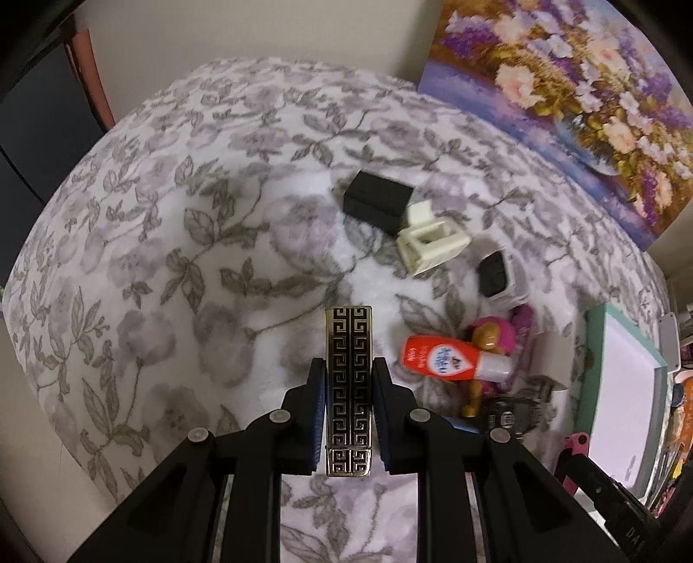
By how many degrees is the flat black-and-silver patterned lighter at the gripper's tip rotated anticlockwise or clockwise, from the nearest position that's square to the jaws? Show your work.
Ends: upper <349, 305>; lower <346, 477>
Axis, lower to upper (right, down, forward): (0.01, -0.95, 0.32)
Fingers: (-0.01, -0.21, 0.98)
Result: Clockwise by 1°.
